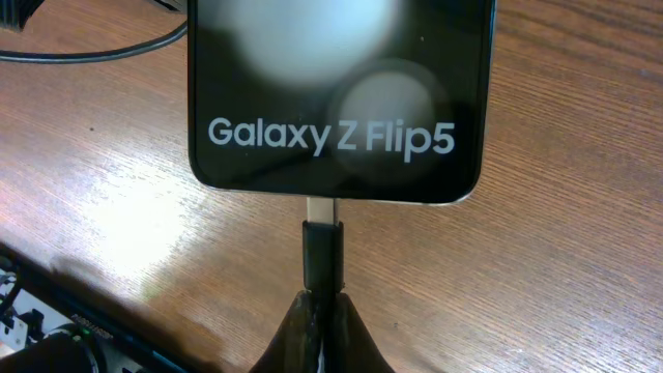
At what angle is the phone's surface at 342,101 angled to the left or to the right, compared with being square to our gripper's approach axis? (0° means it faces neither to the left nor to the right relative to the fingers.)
Left by 8 degrees.
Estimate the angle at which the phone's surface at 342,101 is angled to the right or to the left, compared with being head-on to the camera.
Left by 5 degrees.
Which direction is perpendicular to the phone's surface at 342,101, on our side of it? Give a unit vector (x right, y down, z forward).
x=-0.12, y=0.14, z=-0.98
